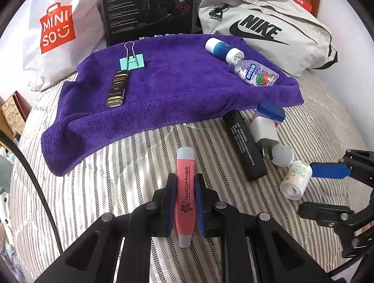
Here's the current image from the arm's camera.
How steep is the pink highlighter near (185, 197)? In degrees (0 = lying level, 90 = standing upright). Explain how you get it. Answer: Ends: lower (185, 248); upper (185, 146)
Axis, upper to lower (right, down, forward): x=0.00, y=0.89, z=-0.46
Up: x=0.04, y=-0.53, z=-0.85
Result: 4°
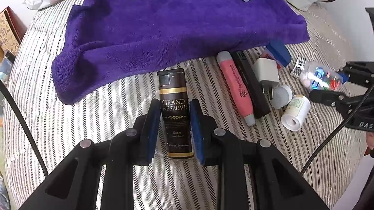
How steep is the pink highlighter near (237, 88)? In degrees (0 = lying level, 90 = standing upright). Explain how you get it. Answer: Ends: upper (221, 51); lower (251, 126)
Axis, lower to upper (right, down, forward): x=-0.27, y=-0.94, z=0.22
Up: x=0.09, y=-0.27, z=-0.96
Result: 1°
